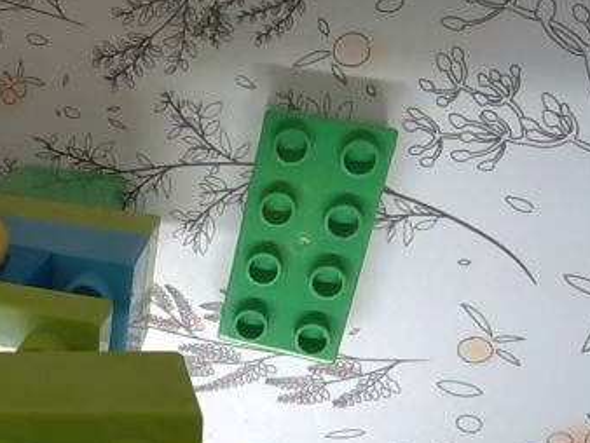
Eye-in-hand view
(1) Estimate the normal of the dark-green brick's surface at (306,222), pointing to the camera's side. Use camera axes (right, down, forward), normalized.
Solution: (0.02, 0.22, -0.98)
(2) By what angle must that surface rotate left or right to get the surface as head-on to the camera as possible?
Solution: turn it 2° left
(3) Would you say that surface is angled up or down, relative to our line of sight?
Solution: down
